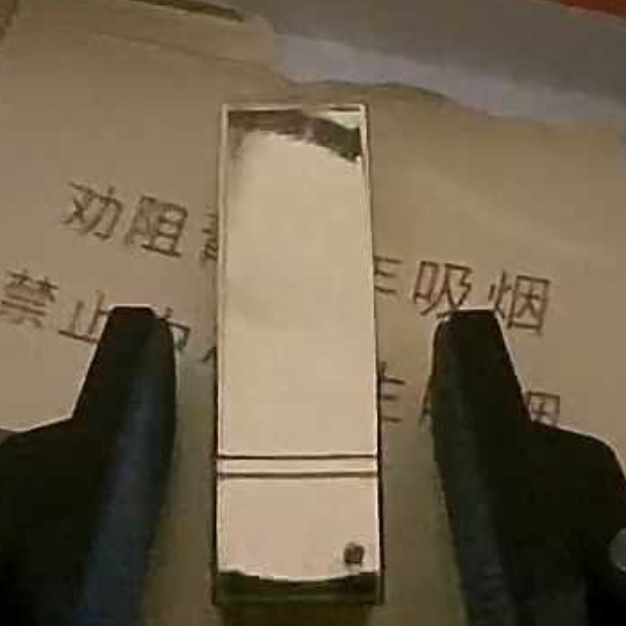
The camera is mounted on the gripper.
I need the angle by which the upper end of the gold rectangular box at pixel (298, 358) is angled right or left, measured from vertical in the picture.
0°
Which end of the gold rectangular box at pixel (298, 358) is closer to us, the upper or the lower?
lower
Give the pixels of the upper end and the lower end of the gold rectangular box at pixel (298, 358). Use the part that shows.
(297, 105) and (299, 611)
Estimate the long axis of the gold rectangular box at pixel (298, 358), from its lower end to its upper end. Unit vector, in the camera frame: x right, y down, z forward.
x=-0.01, y=-0.95, z=0.30
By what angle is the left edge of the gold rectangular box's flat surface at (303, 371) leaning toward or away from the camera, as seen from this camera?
1° away
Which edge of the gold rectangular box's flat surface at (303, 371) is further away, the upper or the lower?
upper
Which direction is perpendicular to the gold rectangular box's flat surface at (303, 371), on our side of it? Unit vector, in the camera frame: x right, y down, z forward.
x=0.00, y=-0.30, z=-0.95
